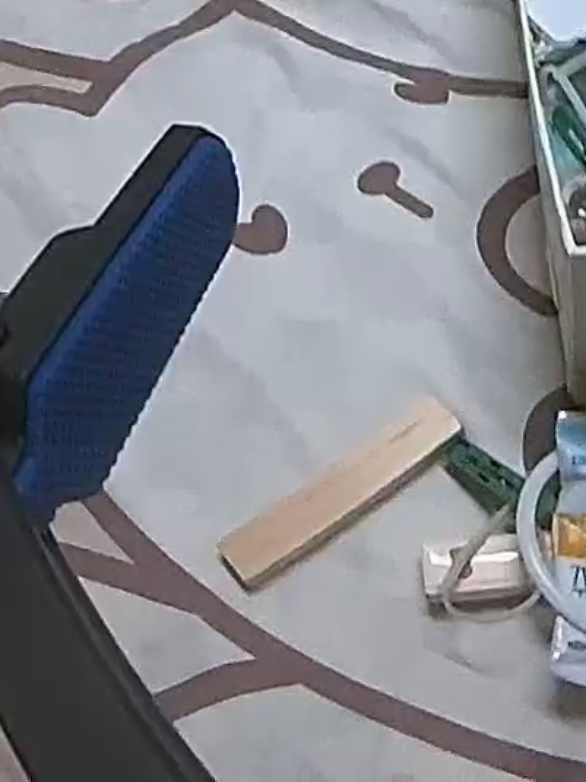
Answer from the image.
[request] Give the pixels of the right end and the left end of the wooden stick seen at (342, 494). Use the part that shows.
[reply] (451, 411) and (231, 571)
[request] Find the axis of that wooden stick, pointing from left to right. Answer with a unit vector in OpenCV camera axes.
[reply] [0.80, -0.59, 0.08]
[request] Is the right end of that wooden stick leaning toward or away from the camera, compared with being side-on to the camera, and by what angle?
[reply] 3° away.
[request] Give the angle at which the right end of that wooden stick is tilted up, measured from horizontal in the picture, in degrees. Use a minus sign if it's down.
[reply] 36
